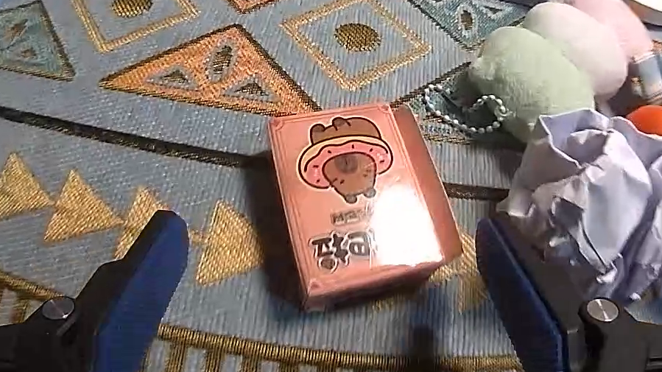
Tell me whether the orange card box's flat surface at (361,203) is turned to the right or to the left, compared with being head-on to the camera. right
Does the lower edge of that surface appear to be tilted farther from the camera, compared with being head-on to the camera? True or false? false
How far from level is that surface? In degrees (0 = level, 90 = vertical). 1°
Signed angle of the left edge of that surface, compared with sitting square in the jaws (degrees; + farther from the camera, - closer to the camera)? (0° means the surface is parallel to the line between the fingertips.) -6
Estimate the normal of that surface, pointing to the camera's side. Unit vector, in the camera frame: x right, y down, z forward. [0.12, -0.40, -0.91]
